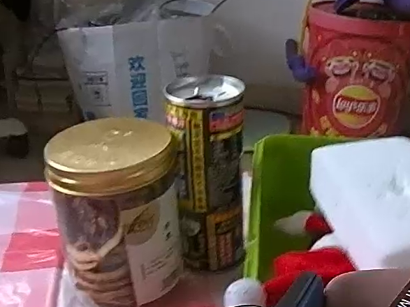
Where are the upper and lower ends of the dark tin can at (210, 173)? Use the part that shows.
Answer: (205, 75) and (219, 270)
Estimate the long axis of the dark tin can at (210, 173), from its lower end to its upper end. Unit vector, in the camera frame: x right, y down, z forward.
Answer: (-0.07, -0.91, -0.42)
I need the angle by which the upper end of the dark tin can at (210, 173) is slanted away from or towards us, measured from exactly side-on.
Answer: Towards by 28 deg
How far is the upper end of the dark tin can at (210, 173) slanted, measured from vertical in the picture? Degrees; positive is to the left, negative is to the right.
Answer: 4
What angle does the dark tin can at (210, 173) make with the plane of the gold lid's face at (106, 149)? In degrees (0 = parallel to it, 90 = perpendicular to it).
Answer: 87 deg
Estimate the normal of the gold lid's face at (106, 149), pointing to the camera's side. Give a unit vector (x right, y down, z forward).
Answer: (-0.02, -0.89, -0.45)
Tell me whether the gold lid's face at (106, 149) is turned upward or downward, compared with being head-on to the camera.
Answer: Up
